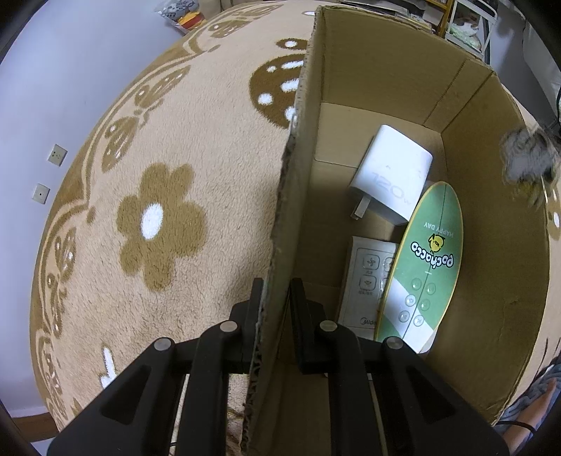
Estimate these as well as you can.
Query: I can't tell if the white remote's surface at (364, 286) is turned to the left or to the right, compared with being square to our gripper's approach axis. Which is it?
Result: Left
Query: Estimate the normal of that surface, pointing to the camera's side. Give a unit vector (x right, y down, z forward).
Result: (-0.20, -0.18, -0.96)
